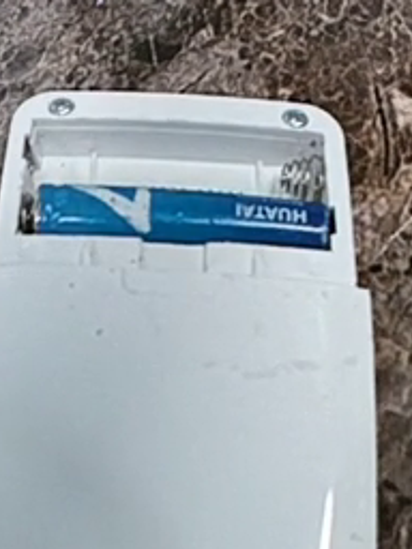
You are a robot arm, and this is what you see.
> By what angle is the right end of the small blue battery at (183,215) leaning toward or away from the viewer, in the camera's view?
away from the viewer by 1°
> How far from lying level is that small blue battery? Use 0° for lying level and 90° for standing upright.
11°
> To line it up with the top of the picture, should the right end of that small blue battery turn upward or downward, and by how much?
turn it upward by 4°
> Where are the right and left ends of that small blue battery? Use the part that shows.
(330,230) and (35,208)
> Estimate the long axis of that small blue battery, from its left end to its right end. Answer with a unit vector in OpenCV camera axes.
[1.00, 0.08, 0.05]
